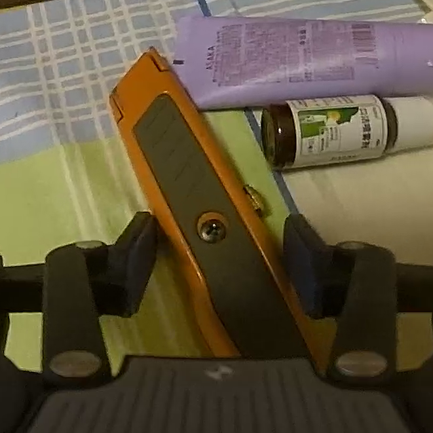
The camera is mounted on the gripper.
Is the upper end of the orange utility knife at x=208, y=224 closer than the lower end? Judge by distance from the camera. No
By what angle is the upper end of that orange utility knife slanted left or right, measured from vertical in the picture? 25° left
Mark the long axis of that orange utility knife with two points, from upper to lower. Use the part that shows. x=132, y=57 and x=288, y=386
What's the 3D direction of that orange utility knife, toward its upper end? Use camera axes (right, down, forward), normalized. (-0.41, -0.86, 0.29)
